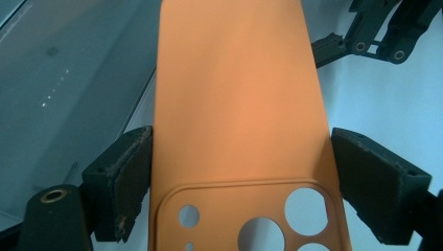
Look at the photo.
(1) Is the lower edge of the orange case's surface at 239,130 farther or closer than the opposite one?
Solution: closer
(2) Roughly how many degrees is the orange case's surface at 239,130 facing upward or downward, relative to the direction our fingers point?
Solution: up by 37 deg
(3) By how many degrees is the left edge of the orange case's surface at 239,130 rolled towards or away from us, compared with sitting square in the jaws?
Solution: 0 deg
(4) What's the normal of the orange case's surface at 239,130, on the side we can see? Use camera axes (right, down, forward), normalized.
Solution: [0.00, -0.34, -0.94]
